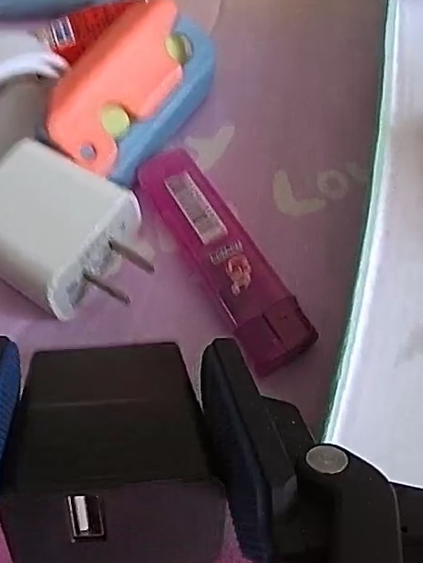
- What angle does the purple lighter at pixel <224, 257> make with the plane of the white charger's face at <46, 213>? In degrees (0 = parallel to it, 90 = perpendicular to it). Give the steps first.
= Ends: upper <152, 157>; lower <295, 358>
Axis, lower to upper (right, down, forward): x=-0.51, y=-0.76, z=0.41
Other normal: x=0.04, y=-0.40, z=-0.91
Result: 5°
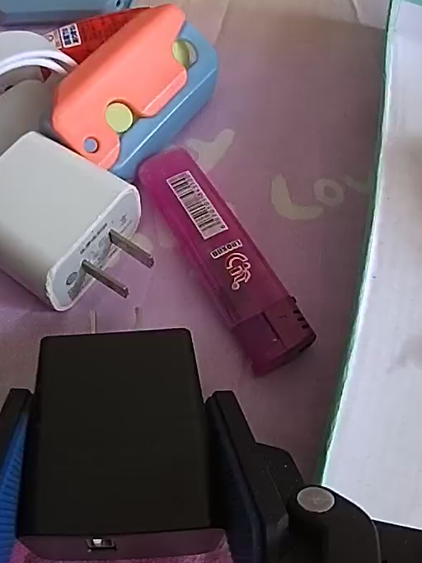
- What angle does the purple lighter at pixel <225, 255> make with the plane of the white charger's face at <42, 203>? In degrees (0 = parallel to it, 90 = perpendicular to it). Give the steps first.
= Ends: lower <287, 362>; upper <160, 151>
Axis, upper to lower (right, down, forward): x=0.45, y=0.80, z=-0.40
Other normal: x=0.10, y=-0.43, z=-0.90
Result: 4°
